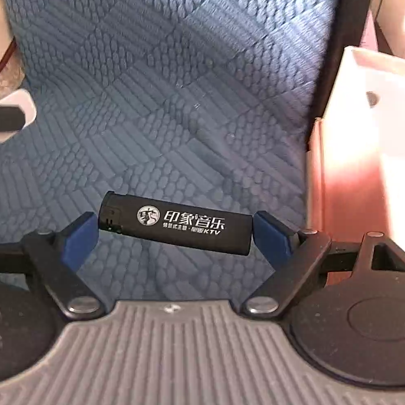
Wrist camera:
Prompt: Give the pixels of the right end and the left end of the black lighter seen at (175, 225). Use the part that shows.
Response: (252, 238) and (99, 208)

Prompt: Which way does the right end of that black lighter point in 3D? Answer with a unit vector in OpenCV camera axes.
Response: [0.98, 0.17, -0.09]

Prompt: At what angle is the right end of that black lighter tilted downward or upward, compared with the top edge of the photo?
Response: down by 11°

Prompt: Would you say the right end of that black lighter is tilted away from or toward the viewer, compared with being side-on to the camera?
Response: toward

